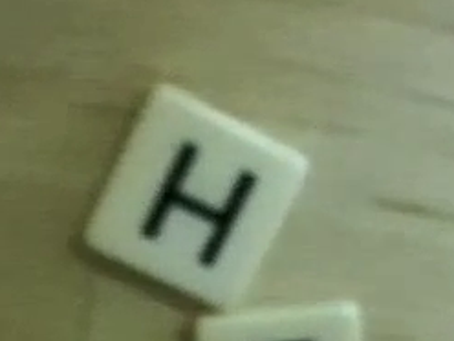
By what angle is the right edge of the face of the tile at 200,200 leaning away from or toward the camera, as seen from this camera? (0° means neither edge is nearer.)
5° away from the camera

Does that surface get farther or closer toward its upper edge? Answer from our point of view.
closer

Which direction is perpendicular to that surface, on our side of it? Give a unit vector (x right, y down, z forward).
x=0.10, y=0.15, z=-0.98

